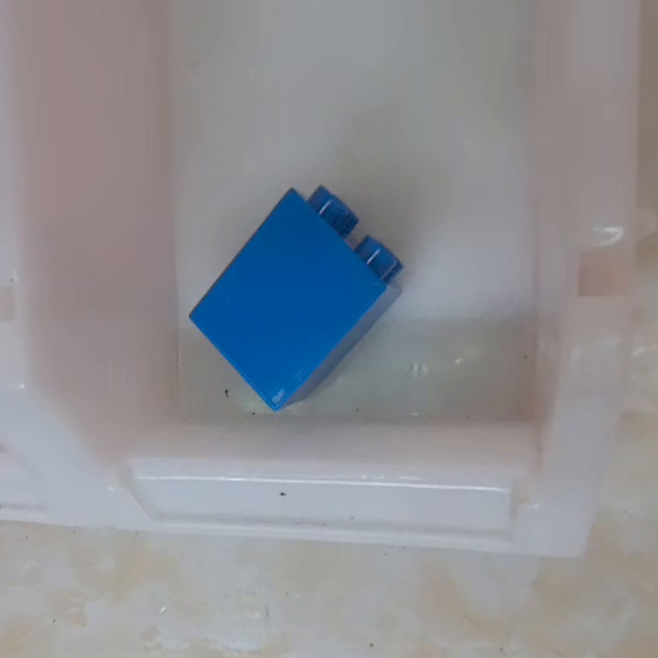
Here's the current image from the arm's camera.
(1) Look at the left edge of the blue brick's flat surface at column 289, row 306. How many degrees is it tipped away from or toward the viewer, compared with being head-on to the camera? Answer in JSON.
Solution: {"direction": "away", "degrees": 14}
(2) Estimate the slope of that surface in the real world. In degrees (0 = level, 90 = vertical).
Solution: 1°
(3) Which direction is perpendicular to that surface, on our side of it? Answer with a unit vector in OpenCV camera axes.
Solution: (-0.20, 0.00, -0.98)
